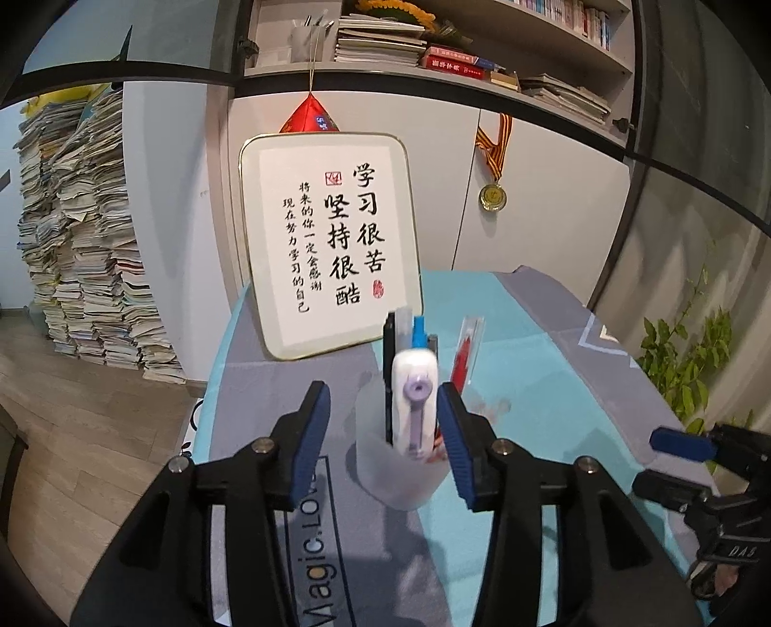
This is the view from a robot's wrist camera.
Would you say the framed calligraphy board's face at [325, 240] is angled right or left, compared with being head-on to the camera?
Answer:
right
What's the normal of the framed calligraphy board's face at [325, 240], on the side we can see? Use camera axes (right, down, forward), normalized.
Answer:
x=0.43, y=0.16, z=-0.89
